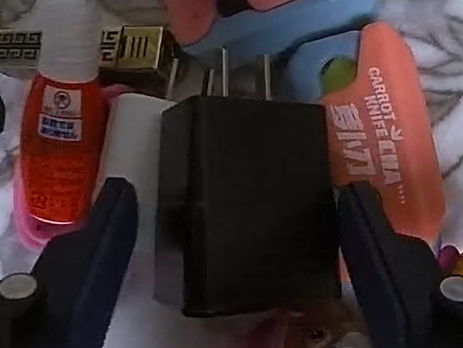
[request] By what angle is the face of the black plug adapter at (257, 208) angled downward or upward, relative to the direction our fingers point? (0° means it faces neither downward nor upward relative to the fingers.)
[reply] 34° up
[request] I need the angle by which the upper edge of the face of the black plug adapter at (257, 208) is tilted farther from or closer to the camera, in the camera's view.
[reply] 3° farther
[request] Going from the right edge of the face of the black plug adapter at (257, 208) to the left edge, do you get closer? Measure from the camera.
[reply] yep
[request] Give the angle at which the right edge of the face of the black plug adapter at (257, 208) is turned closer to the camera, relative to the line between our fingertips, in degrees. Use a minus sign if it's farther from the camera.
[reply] -24
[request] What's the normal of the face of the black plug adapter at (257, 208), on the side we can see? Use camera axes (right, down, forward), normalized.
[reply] [0.41, -0.10, -0.91]
